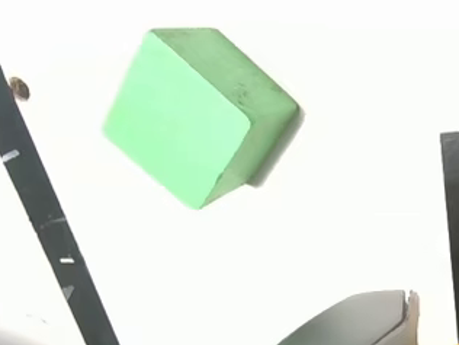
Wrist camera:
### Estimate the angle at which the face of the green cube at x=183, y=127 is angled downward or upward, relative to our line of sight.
12 degrees downward.

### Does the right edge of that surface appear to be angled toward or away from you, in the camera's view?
Toward me.

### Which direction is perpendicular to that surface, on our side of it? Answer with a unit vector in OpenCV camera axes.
x=-0.45, y=0.23, z=-0.86

